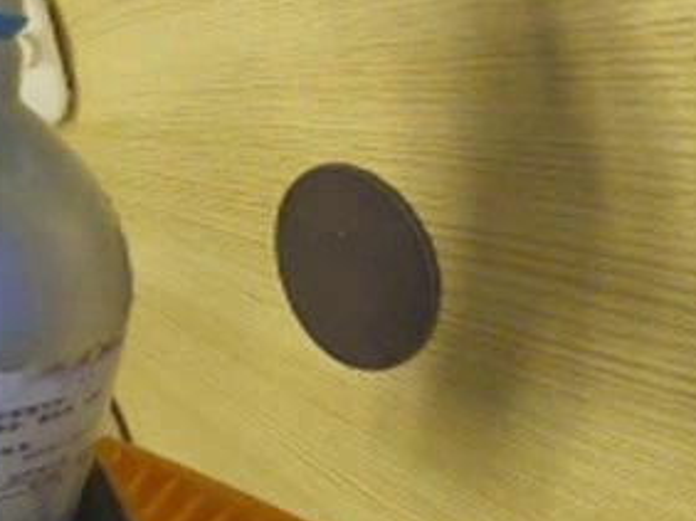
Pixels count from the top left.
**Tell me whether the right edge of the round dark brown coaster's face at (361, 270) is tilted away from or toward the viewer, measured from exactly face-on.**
Toward.

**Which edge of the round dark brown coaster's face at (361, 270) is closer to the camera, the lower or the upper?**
Upper.

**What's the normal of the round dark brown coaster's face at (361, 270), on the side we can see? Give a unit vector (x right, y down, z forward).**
(-0.67, 0.30, -0.68)

